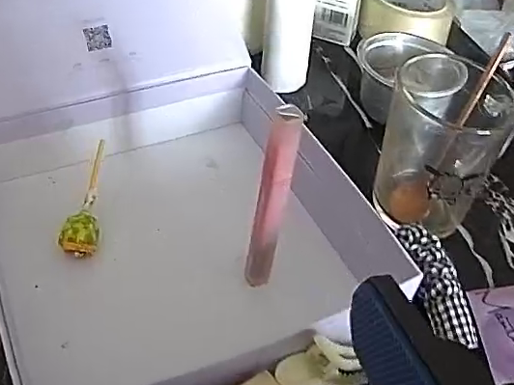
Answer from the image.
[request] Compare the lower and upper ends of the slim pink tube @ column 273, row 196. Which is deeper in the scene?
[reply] Lower
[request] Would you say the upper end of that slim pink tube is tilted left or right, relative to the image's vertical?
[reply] Right
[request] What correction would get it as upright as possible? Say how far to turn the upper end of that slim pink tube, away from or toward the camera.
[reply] Turn it toward the camera by 1 deg
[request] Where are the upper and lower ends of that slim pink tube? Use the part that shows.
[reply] column 289, row 104 and column 254, row 286
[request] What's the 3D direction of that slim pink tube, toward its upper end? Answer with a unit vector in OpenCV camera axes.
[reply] [0.11, -0.71, -0.70]
